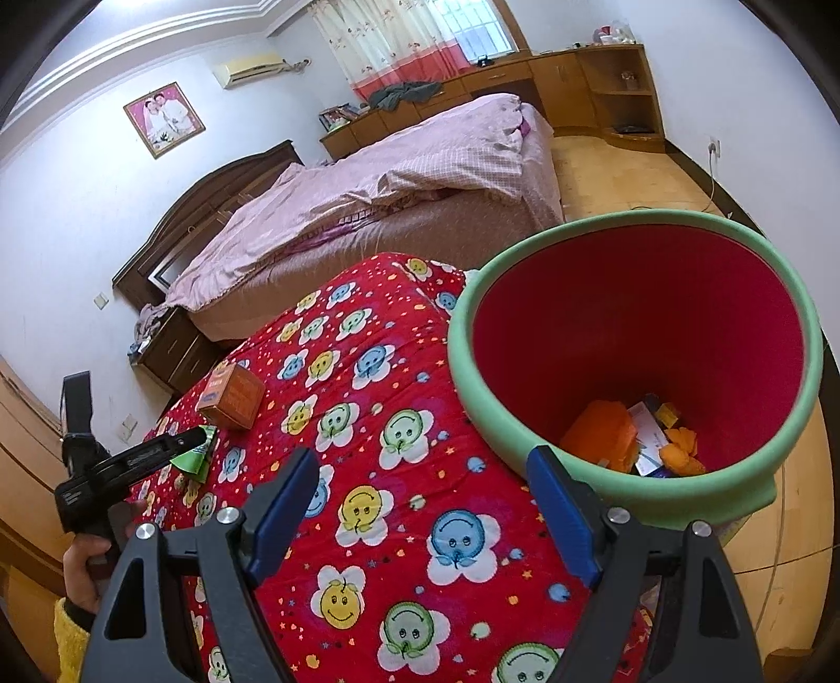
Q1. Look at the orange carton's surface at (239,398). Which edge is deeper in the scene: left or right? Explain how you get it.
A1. Normal (right, down, forward): [0.90, -0.21, -0.38]
Result: right

